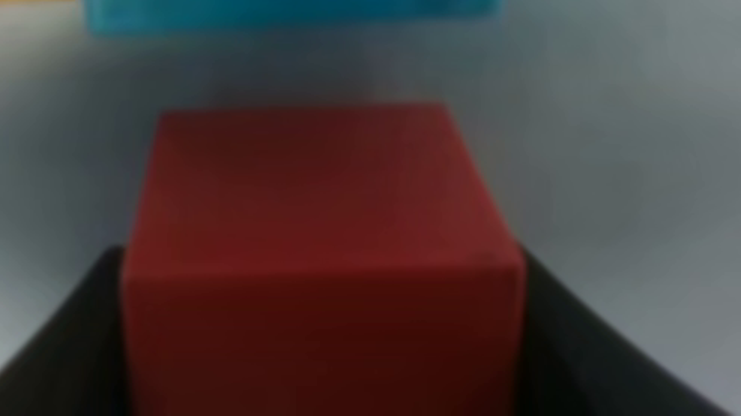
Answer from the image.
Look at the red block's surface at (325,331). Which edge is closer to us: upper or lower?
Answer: the upper edge
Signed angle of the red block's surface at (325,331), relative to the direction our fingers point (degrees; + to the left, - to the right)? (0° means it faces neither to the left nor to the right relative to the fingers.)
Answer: 0
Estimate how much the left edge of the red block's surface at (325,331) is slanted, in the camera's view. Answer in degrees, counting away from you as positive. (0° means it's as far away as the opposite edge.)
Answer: -6
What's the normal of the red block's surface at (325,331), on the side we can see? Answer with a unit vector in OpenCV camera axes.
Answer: [0.14, 0.48, -0.87]
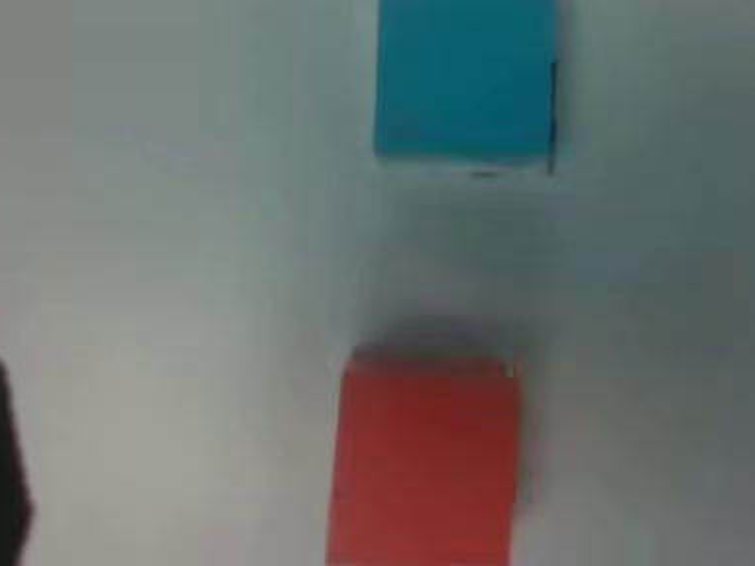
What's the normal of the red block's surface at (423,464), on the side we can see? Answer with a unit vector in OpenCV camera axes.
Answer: [-0.03, 0.05, -1.00]
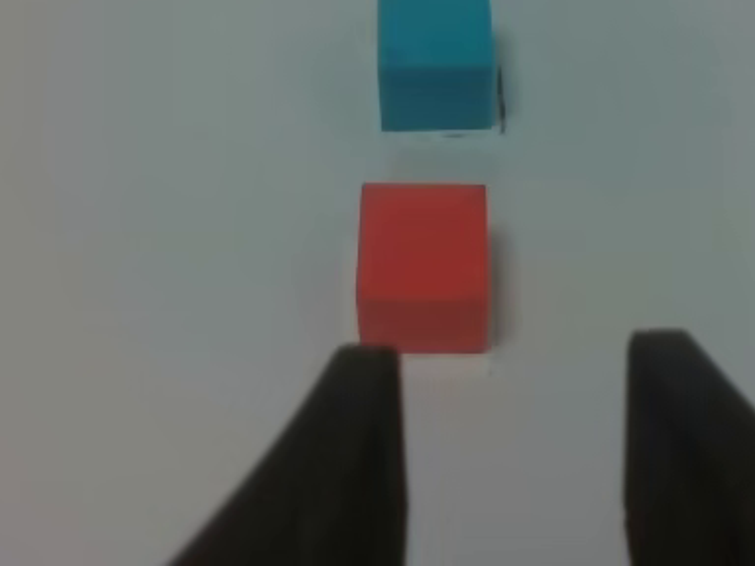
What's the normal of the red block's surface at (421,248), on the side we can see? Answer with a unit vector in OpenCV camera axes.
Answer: [-0.01, -0.44, -0.90]
